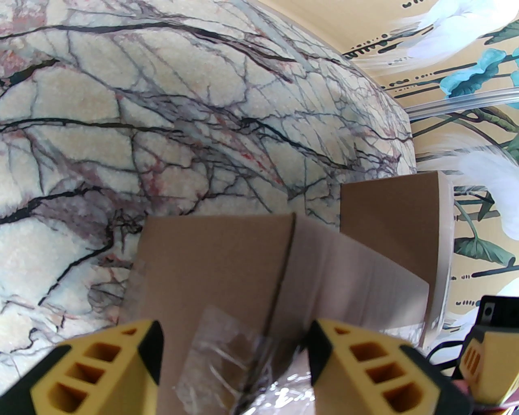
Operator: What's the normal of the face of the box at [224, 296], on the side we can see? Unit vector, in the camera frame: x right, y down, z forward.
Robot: x=-0.70, y=-0.36, z=-0.62
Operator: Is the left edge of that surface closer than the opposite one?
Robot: no
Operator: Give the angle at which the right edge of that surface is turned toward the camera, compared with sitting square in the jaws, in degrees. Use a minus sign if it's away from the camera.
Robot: 51
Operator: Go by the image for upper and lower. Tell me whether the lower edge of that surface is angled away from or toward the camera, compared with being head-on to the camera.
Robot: toward the camera
